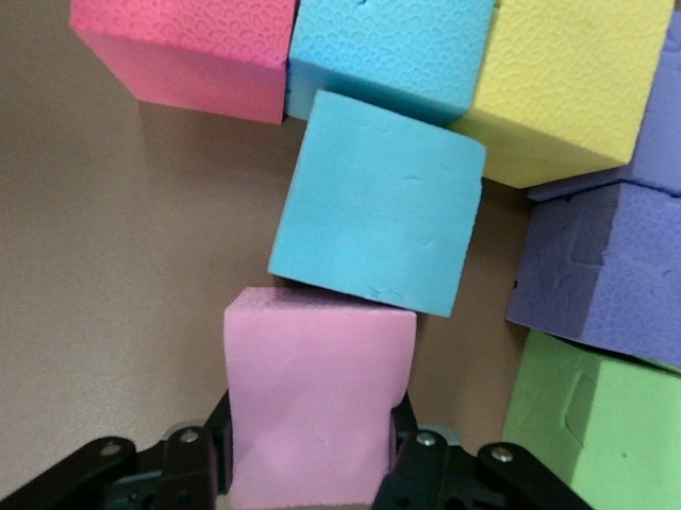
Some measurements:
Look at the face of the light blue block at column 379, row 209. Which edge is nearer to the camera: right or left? Left.
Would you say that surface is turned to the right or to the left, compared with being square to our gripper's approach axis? Right.
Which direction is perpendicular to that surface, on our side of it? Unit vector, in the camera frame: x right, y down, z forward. (0.14, 0.04, -0.99)
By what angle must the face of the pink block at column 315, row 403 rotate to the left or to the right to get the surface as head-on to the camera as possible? Turn it left by 4°.
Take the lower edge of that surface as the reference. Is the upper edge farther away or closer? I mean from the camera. Closer.
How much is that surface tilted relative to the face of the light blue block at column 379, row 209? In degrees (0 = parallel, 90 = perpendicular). 4°.
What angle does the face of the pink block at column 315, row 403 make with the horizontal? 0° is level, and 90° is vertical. 4°.
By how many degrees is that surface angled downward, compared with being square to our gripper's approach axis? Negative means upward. 2
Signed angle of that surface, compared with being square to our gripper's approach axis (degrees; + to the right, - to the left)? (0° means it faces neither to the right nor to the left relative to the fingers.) 7
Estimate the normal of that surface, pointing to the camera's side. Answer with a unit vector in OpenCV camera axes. (0.11, 0.10, -0.99)
